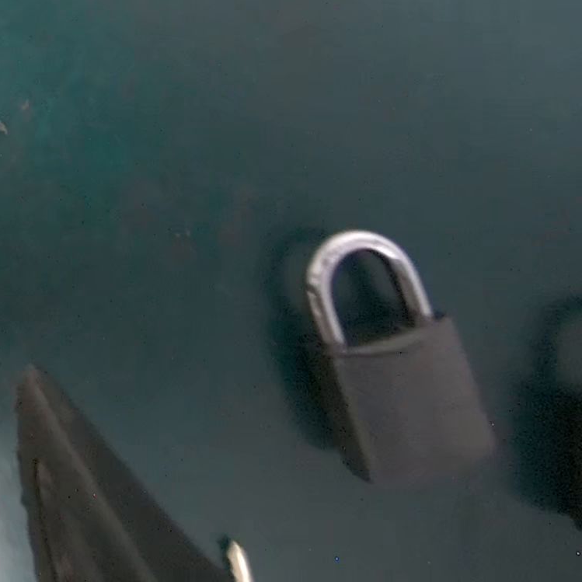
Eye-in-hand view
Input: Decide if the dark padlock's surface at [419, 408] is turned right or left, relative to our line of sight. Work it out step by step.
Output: Normal (right, down, forward): [0.58, 0.14, -0.80]
Result: right
